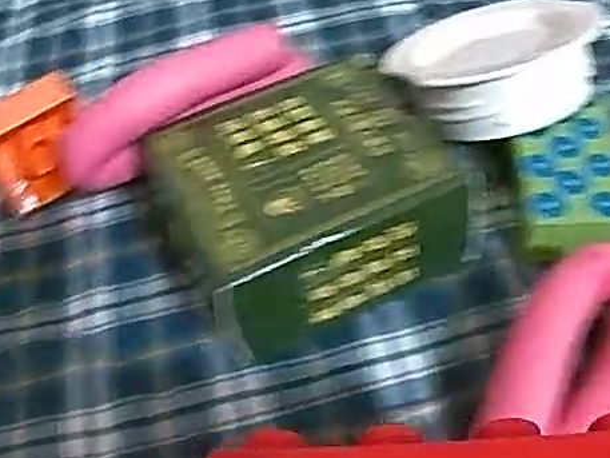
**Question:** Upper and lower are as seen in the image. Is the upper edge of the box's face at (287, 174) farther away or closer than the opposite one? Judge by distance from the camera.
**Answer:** farther away

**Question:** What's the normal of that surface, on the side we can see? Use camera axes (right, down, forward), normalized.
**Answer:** (-0.13, -0.71, -0.69)

